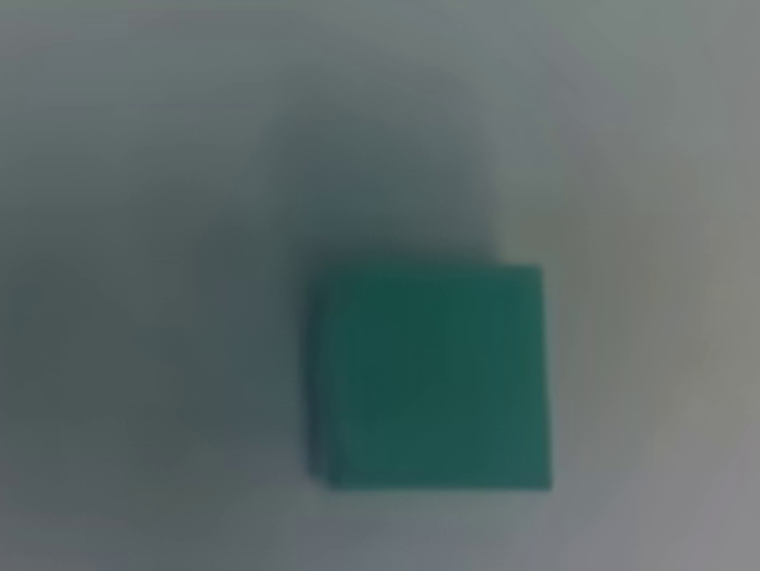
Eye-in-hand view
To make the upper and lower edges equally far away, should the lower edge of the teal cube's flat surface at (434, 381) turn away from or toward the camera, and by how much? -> turn it away from the camera by 1 degree
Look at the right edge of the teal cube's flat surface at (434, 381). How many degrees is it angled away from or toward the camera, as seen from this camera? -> away by 9 degrees
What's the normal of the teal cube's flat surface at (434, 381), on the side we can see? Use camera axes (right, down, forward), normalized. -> [0.12, -0.08, -0.99]
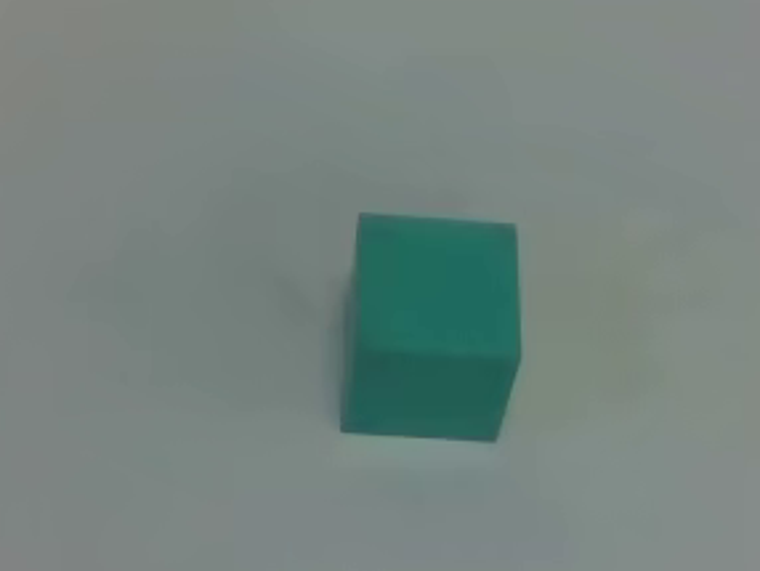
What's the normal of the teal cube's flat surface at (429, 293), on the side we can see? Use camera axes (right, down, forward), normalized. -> [0.09, -0.58, -0.81]
